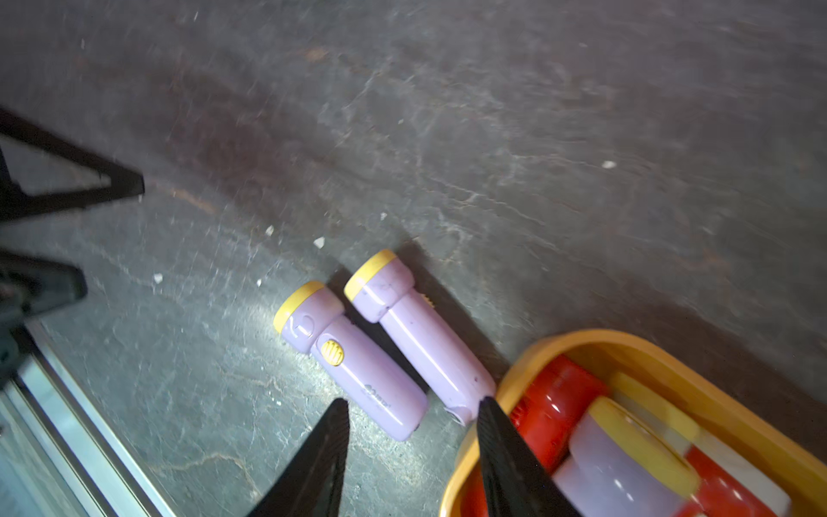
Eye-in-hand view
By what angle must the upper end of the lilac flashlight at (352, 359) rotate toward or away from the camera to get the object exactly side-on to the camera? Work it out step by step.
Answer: Ends: upper (290, 296); lower (417, 425)
Axis, lower to upper (right, down, forward): [-0.75, -0.65, 0.10]
Result: Turn it 3 degrees toward the camera.
